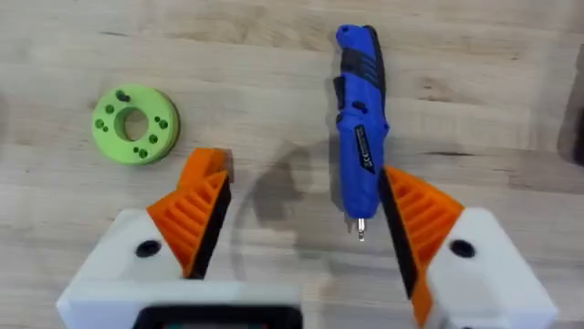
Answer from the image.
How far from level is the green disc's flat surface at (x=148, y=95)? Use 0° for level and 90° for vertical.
0 degrees.
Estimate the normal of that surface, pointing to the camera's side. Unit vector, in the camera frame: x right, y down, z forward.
[-0.02, -0.01, -1.00]
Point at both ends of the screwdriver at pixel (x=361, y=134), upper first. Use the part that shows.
(x=361, y=23) and (x=360, y=240)
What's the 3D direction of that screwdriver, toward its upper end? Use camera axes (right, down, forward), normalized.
[0.02, -1.00, 0.06]
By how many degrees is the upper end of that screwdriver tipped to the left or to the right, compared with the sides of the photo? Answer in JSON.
{"direction": "none", "degrees": 0}
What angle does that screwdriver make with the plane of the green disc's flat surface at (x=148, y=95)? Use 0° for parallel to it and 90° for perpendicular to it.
3 degrees.
